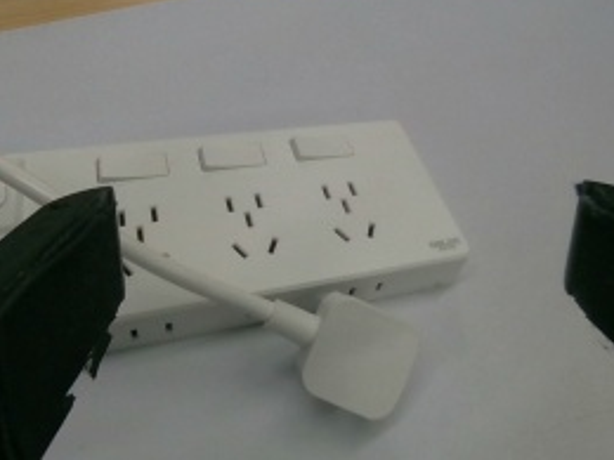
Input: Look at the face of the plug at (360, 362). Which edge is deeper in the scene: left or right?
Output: the right edge
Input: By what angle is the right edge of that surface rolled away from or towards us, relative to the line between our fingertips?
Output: away from us by 7 degrees
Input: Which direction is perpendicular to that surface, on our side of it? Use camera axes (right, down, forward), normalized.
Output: [0.15, 0.05, -0.99]
